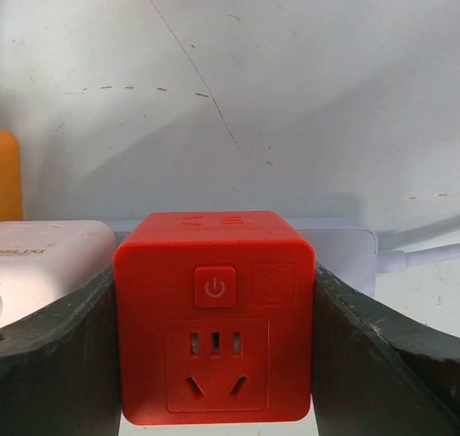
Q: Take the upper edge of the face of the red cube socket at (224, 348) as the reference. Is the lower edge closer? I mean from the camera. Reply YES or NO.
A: NO
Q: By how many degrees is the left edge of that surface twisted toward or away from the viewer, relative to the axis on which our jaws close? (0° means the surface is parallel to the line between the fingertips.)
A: 2 deg toward
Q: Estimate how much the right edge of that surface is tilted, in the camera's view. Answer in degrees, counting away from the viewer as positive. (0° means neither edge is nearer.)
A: 3
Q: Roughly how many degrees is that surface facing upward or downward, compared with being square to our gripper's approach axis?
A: 44 deg up
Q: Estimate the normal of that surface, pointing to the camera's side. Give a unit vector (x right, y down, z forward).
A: (0.06, 0.12, -0.99)
